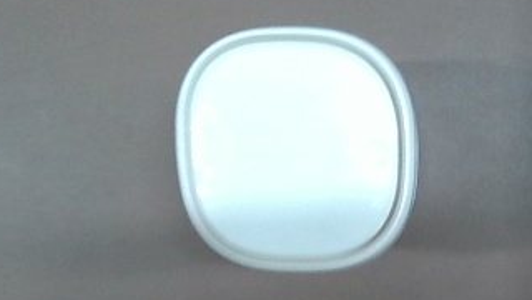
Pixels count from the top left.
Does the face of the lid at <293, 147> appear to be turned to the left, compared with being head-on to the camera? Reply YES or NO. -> YES
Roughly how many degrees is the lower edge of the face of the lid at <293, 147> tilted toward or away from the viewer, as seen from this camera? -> 0°
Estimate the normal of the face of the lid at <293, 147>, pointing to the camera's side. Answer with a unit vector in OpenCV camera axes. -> x=-0.25, y=0.00, z=-0.97
